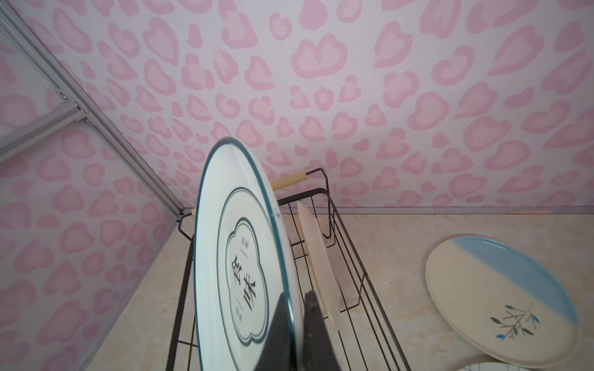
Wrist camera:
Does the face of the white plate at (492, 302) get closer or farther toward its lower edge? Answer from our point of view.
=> Closer
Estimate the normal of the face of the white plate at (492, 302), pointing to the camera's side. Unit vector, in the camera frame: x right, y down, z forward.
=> [-0.26, -0.68, -0.68]
